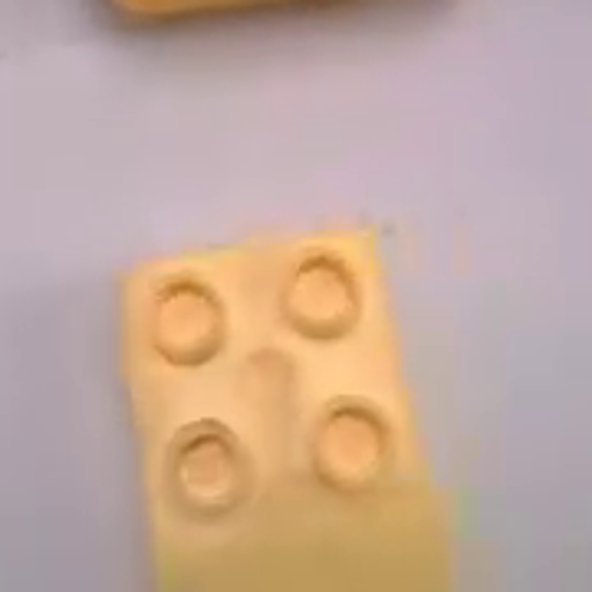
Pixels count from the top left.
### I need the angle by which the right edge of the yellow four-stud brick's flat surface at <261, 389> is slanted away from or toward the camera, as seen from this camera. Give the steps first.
Normal (right, down, forward): x=-0.03, y=-0.19, z=-0.98
Result: 3 degrees toward

